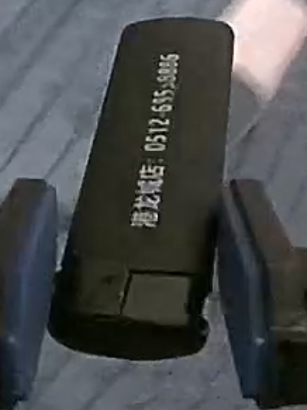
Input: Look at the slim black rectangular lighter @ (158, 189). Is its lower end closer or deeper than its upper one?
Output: closer
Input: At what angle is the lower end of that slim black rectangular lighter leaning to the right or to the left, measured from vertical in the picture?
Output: 11 degrees to the left
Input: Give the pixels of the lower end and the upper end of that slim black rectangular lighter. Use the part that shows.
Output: (122, 361) and (193, 15)
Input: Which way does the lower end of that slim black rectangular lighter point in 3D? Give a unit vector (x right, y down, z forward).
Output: [-0.14, 0.70, -0.70]
